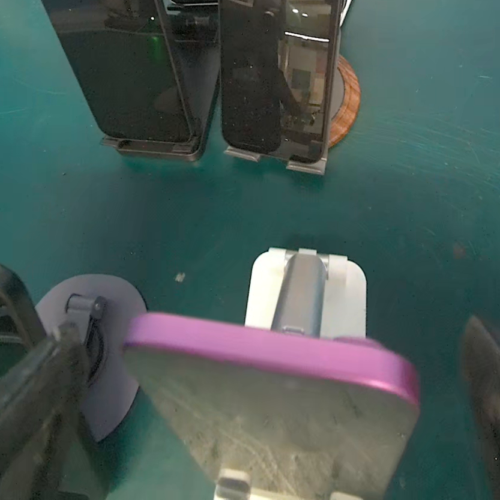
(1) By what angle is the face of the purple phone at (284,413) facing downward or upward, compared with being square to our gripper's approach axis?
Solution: 14 degrees downward.
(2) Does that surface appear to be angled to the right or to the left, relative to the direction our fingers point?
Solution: To the left.
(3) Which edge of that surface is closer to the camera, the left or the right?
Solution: The right edge.
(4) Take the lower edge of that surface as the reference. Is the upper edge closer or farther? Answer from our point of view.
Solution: Closer.
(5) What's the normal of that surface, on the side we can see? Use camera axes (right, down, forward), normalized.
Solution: (-0.19, 0.84, -0.52)
